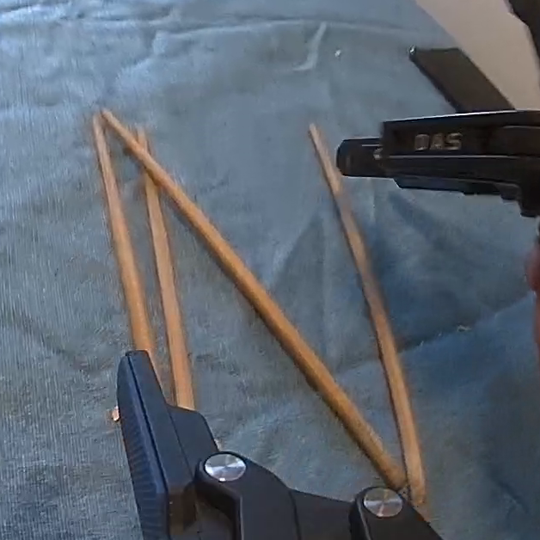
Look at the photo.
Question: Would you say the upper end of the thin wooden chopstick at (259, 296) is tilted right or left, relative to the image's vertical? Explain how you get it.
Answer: Ends: upper (102, 111); lower (399, 490)
Result: Left.

